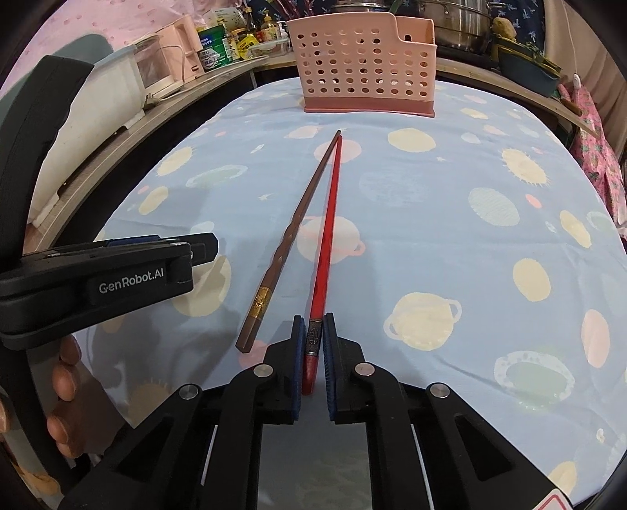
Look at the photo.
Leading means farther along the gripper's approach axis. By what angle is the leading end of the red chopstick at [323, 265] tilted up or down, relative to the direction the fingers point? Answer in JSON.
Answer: {"direction": "up", "degrees": 42}
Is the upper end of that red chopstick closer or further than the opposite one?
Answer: Further.
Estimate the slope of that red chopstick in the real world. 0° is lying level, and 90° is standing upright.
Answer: 0°.
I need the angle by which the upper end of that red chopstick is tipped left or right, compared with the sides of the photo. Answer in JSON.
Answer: {"direction": "right", "degrees": 8}
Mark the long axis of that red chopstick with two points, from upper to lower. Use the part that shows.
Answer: [340, 135] and [304, 395]
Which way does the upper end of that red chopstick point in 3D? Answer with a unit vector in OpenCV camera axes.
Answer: x=0.14, y=-0.81, z=0.57
